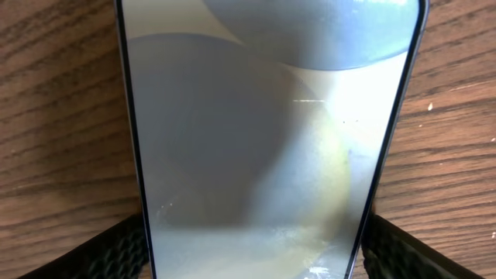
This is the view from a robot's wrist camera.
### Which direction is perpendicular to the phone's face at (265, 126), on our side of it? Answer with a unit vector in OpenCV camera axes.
[0.00, 0.38, -0.93]

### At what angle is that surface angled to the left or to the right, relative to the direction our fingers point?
0 degrees

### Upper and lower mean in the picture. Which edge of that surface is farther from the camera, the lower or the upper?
the lower edge

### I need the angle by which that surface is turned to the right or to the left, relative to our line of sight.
4 degrees to the right

